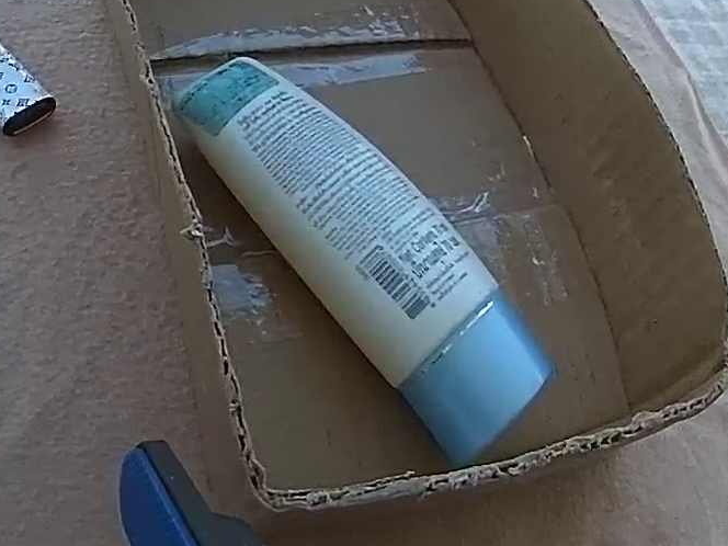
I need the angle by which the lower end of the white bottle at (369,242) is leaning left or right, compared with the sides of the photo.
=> Right by 39 degrees
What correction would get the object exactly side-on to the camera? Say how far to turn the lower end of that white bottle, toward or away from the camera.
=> Turn it away from the camera by 16 degrees
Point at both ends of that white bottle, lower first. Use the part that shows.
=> (505,434) and (208,68)
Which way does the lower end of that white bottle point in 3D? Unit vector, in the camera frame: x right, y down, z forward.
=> x=0.63, y=0.74, z=-0.23
